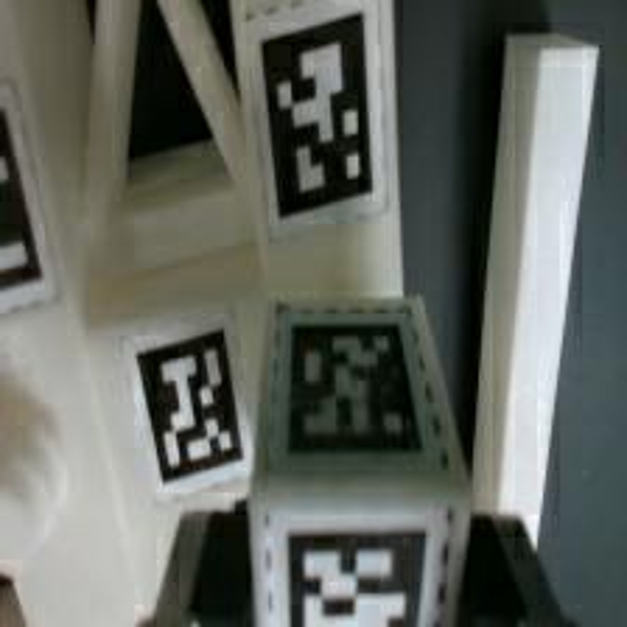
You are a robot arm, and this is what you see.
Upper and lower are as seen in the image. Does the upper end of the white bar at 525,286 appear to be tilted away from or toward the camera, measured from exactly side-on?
Toward
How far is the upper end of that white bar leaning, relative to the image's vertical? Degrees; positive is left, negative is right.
-6
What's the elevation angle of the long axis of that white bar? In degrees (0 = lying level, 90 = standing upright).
0 degrees
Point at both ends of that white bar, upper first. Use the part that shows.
551,34 and 502,525
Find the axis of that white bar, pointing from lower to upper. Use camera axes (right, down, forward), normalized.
(-0.03, -0.91, -0.41)
